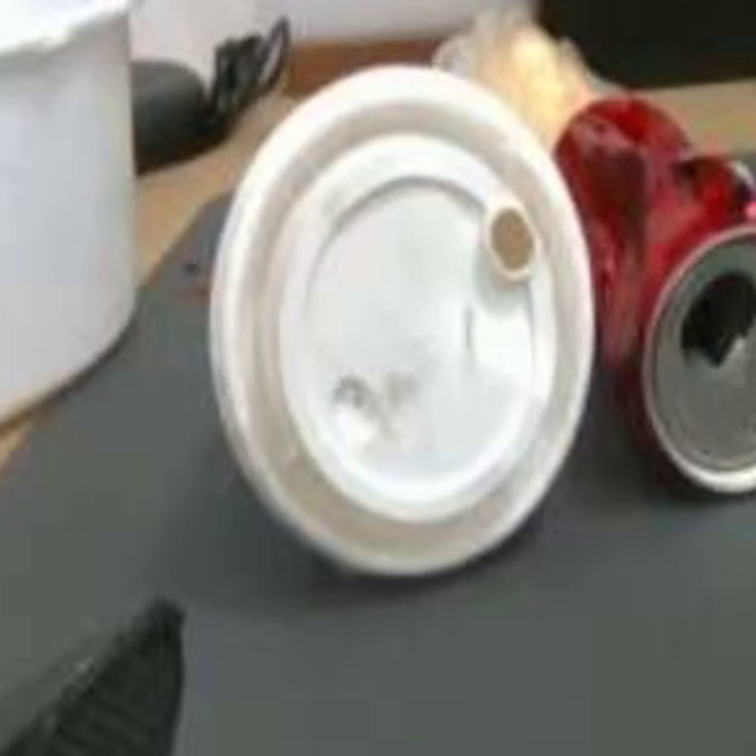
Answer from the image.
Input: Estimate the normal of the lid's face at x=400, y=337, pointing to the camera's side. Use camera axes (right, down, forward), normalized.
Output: [0.13, 0.01, -0.99]
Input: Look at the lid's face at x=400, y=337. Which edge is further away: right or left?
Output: right
